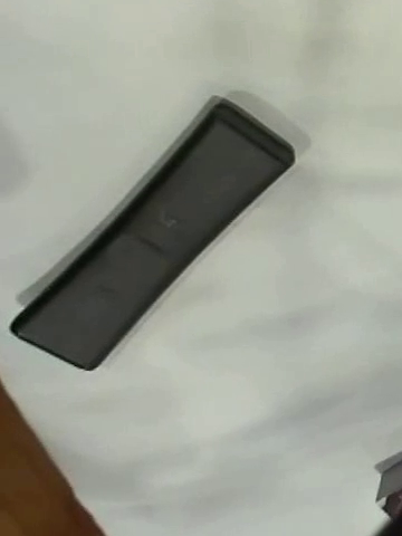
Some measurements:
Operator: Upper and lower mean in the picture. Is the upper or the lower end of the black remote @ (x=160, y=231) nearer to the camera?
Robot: Upper
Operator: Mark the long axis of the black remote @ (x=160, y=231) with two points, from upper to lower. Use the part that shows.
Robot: (x=257, y=121) and (x=51, y=354)
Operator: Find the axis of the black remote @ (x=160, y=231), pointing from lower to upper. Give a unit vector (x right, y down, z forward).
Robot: (0.51, -0.68, -0.53)
